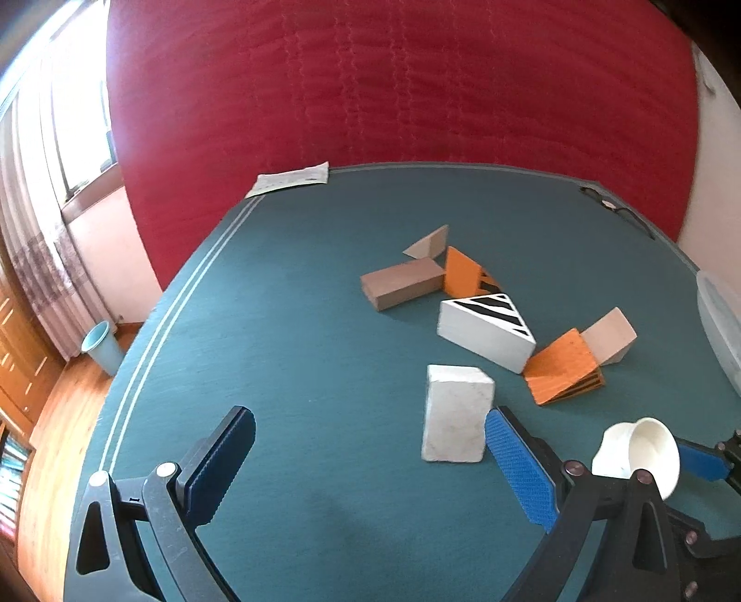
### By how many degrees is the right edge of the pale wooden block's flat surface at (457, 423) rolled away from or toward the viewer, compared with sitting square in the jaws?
toward by 11 degrees

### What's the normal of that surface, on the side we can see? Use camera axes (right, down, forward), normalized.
x=-0.19, y=-0.08, z=-0.98

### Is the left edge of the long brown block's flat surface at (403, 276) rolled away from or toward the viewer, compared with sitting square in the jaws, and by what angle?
away by 5 degrees

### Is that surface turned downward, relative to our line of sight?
no

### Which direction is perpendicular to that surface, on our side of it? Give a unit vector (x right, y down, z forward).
x=-0.08, y=-0.73, z=-0.68

